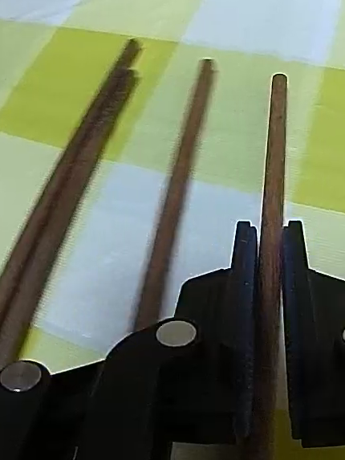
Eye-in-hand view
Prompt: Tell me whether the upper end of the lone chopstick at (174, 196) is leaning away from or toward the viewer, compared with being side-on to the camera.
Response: away

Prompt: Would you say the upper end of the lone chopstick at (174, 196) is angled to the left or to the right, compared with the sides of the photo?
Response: right

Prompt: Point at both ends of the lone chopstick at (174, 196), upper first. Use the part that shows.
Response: (210, 59) and (143, 334)

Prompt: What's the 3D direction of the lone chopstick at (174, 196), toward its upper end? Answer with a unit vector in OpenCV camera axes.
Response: x=0.21, y=-0.88, z=0.42

